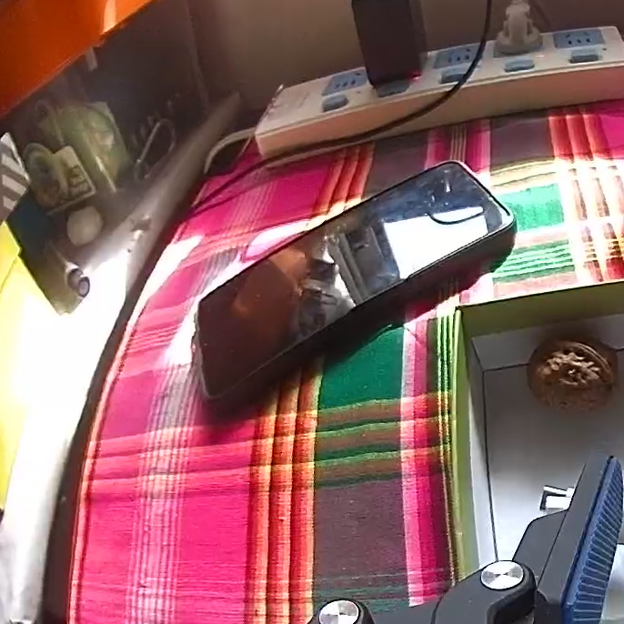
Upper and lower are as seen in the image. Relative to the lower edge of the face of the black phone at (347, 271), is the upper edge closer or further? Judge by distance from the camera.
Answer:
further
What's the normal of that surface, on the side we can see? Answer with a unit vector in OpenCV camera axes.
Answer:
(-0.43, -0.65, -0.63)
